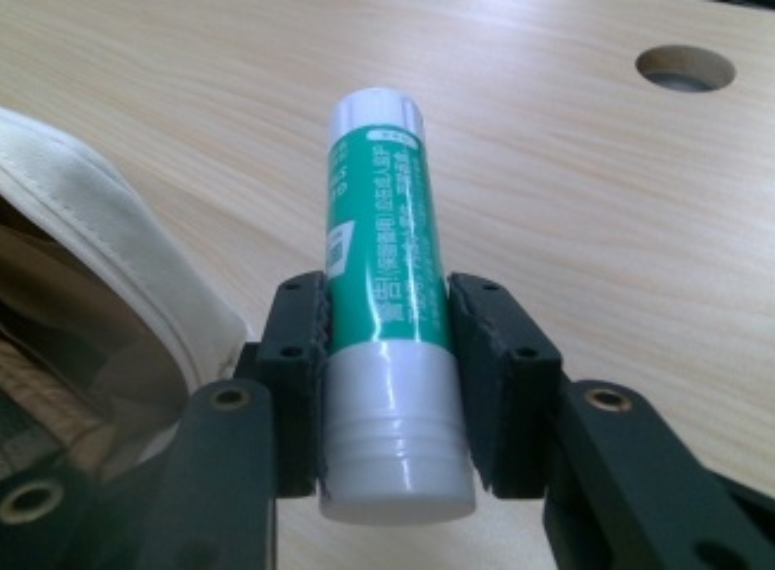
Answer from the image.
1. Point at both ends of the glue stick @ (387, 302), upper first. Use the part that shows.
(376, 88) and (398, 523)
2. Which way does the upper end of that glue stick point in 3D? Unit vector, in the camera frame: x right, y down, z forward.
x=-0.04, y=-0.84, z=0.54
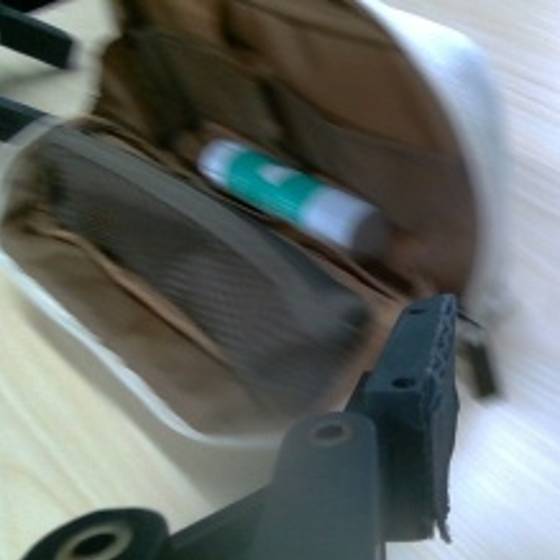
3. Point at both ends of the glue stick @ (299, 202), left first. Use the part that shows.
(202, 151) and (386, 246)
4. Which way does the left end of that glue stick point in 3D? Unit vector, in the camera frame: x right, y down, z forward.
x=-0.58, y=-0.39, z=0.71
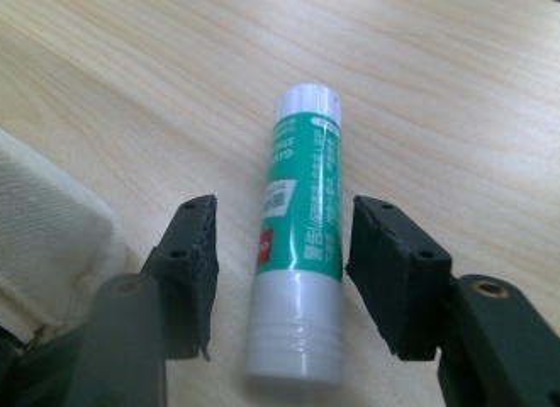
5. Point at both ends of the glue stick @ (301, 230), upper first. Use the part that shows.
(313, 85) and (287, 381)
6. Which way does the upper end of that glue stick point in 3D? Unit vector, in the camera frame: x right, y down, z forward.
x=0.11, y=-0.87, z=0.48
